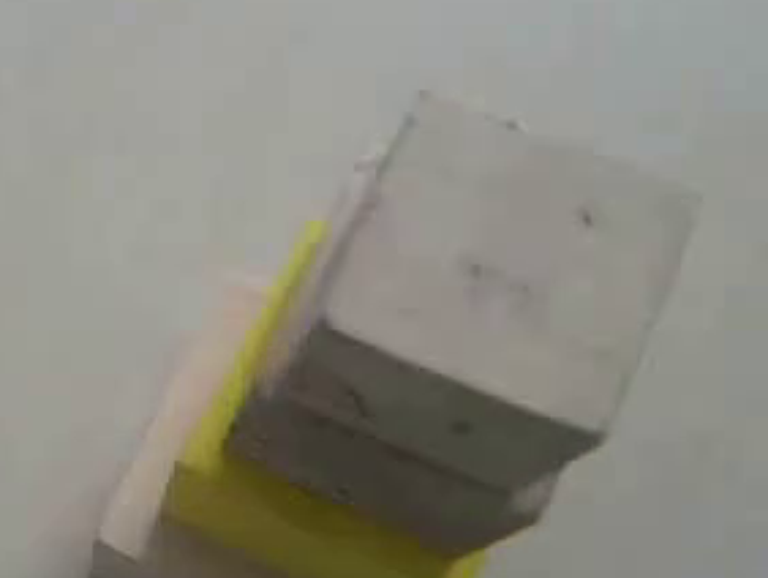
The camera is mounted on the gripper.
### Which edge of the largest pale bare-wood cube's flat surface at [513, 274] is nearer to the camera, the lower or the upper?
Lower

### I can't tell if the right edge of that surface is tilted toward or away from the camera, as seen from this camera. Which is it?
Away

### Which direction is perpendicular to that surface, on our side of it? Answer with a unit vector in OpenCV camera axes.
[0.24, -0.34, -0.91]

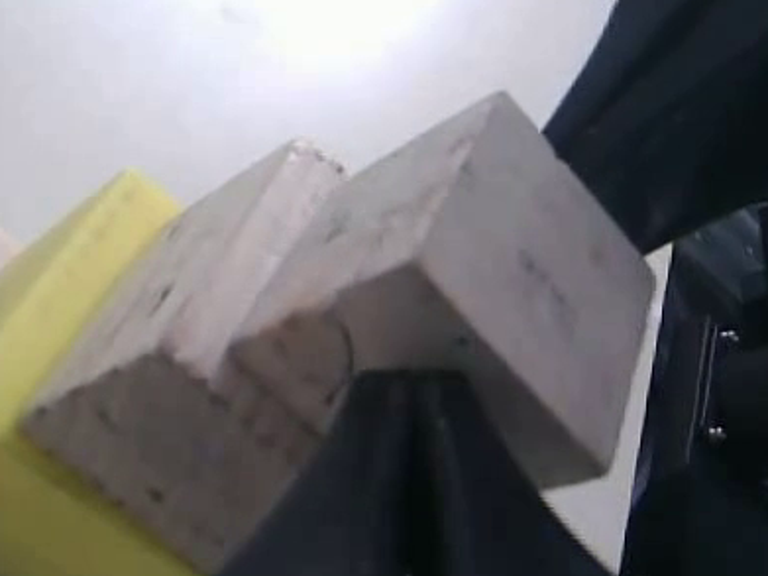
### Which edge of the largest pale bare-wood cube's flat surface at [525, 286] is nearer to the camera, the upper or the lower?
Lower

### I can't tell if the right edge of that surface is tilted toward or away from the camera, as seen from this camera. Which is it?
Away

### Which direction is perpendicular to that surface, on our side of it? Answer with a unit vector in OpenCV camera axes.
[0.65, -0.31, -0.69]

